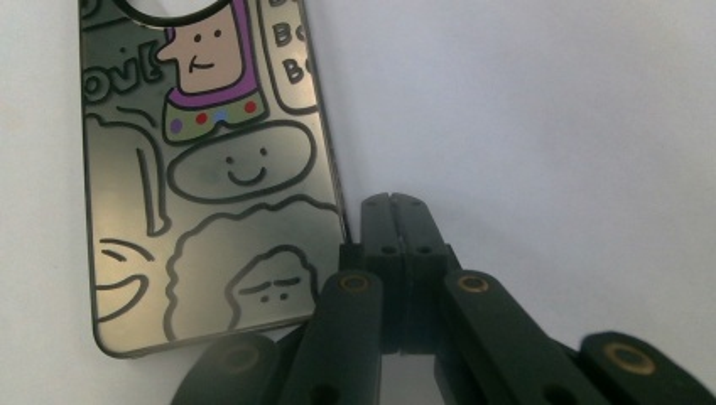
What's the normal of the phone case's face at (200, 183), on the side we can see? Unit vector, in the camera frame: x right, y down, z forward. x=-0.09, y=-0.12, z=-0.99
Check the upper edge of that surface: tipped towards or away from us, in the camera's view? Away
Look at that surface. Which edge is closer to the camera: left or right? Right
